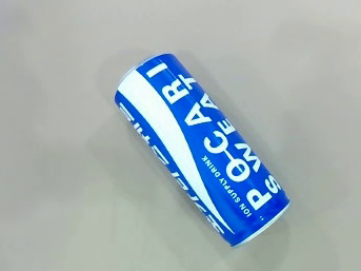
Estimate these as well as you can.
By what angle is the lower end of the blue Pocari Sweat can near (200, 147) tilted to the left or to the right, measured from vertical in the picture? 38° right
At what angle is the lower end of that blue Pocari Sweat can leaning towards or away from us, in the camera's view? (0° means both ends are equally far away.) 7° towards
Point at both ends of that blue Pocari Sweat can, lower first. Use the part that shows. (264, 230) and (135, 66)
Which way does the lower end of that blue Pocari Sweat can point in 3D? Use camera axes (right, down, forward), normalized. x=0.61, y=0.77, z=-0.18
